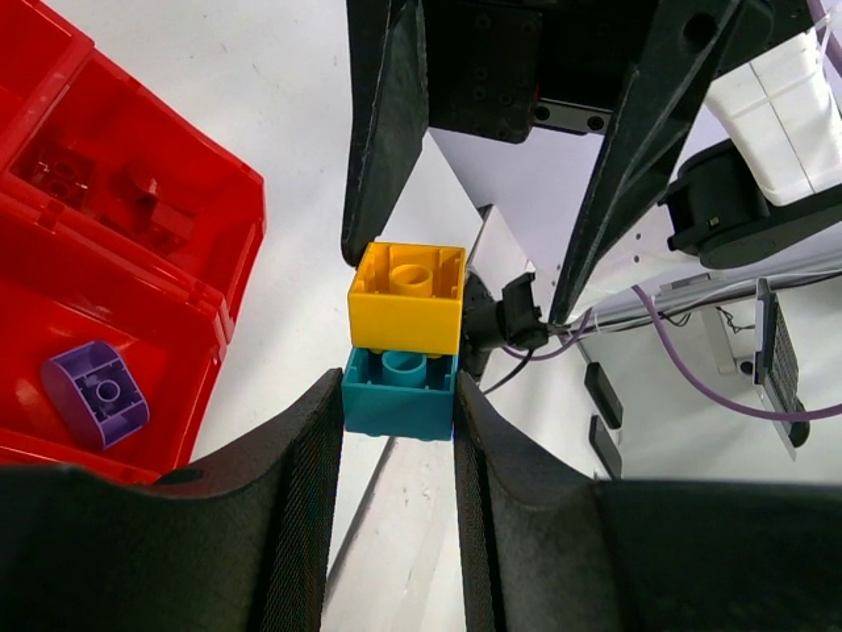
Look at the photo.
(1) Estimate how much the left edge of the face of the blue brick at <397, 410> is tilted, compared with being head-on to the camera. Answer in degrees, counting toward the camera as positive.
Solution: -7
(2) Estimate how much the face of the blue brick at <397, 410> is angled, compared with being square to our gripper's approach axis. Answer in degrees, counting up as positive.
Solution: 21
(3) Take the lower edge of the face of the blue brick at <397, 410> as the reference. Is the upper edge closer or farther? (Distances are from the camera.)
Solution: closer
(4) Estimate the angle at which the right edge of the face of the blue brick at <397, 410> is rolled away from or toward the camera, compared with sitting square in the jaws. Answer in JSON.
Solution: {"direction": "toward", "degrees": 3}
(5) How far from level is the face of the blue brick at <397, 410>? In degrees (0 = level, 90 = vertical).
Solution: 71 deg
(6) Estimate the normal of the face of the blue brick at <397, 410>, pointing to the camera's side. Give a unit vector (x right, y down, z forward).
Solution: x=-0.06, y=0.48, z=-0.87
